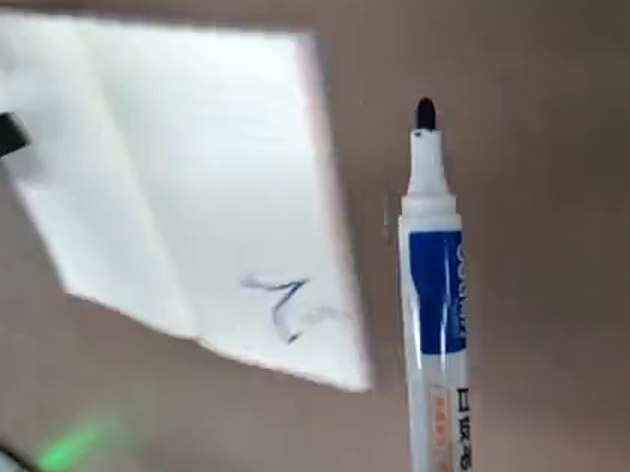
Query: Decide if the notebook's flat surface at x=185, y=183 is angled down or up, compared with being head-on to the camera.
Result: Down.
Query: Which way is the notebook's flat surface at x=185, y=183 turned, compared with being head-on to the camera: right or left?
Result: Left.
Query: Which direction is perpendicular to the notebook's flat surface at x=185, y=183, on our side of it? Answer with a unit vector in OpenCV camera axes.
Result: [-0.61, 0.45, -0.65]
